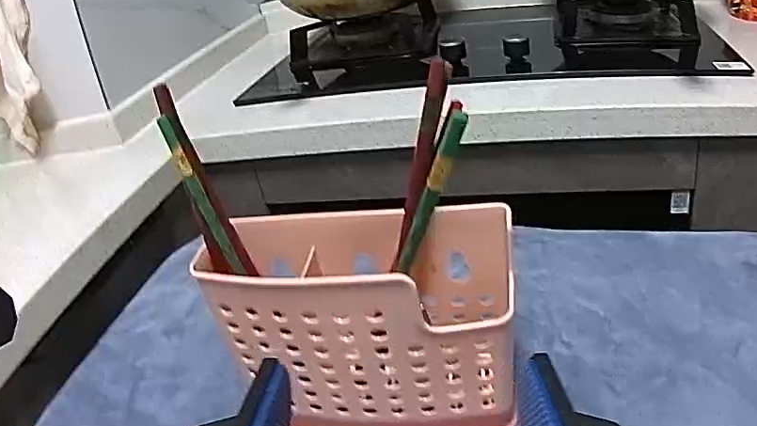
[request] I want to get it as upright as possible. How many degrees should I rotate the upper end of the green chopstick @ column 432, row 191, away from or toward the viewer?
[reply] turn it 10° away from the viewer
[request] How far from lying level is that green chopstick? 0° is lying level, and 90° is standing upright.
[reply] 65°
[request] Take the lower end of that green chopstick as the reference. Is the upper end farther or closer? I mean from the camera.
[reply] closer
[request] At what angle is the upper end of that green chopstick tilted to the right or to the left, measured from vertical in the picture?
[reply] 20° right
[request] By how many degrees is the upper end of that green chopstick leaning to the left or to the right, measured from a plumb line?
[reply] 23° right
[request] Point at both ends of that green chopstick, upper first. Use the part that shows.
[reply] column 461, row 110 and column 402, row 273
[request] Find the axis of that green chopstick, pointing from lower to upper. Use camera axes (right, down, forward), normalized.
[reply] [0.22, -0.74, -0.64]
